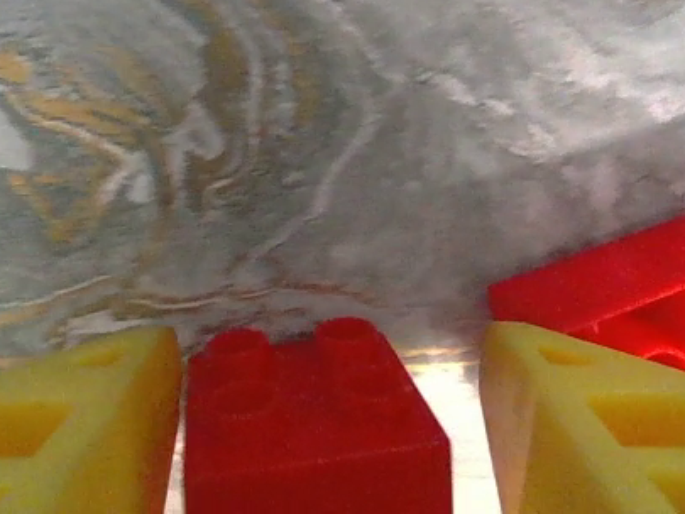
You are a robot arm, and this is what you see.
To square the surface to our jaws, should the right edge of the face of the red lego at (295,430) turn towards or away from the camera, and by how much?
Turn it 4 deg away from the camera
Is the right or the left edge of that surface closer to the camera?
The right edge
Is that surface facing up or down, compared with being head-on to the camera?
Up
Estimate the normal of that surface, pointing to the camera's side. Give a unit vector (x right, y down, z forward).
[-0.07, -0.91, -0.40]
